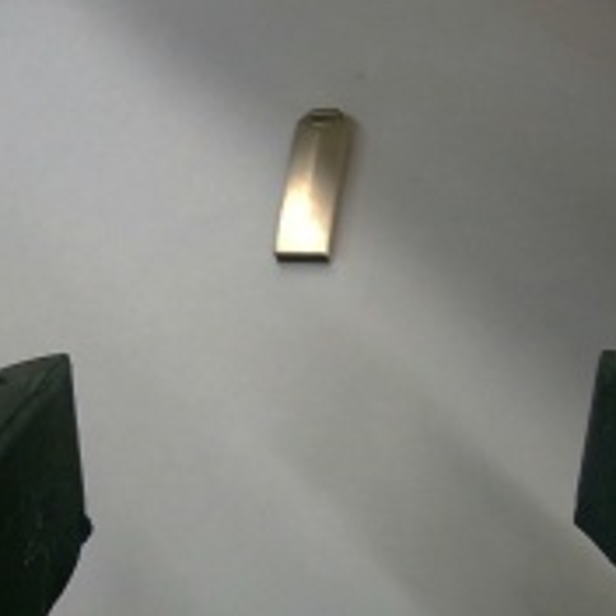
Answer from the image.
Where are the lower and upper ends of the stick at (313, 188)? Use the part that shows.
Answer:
(296, 264) and (331, 108)
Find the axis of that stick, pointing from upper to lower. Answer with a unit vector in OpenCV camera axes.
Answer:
(-0.18, 0.86, -0.48)
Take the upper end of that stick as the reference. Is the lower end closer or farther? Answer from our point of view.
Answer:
closer
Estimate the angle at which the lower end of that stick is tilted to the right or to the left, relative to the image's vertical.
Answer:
12° left
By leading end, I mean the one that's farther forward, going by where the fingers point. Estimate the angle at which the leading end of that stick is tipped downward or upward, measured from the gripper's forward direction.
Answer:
52° up
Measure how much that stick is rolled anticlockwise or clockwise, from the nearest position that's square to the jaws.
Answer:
14° clockwise
